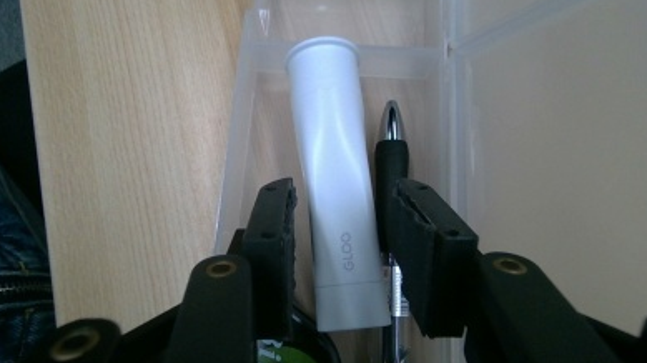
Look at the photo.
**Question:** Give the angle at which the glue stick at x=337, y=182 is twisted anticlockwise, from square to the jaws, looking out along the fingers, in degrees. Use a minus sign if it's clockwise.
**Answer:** 8

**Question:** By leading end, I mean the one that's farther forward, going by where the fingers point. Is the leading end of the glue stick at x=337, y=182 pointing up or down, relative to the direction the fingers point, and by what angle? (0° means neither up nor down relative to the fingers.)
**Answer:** up by 60 degrees

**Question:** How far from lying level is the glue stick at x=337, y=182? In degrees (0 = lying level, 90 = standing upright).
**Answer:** 1 degree

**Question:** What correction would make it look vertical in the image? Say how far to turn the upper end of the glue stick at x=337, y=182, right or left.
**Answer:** turn it right by 8 degrees

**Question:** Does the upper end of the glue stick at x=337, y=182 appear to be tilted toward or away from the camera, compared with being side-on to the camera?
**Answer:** away from the camera

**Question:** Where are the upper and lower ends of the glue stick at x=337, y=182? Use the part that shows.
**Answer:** x=317, y=36 and x=357, y=329

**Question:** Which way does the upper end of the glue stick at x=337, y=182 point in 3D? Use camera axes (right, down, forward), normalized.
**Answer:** x=-0.12, y=-0.97, z=0.20

